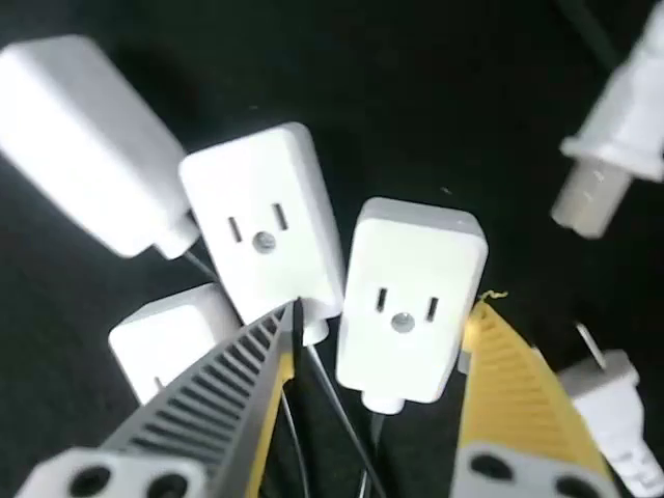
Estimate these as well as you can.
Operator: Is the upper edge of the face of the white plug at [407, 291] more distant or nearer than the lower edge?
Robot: Nearer.
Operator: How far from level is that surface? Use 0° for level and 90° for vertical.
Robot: 2°.
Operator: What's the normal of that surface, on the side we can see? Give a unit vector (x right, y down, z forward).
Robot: (-0.12, 0.34, -0.93)
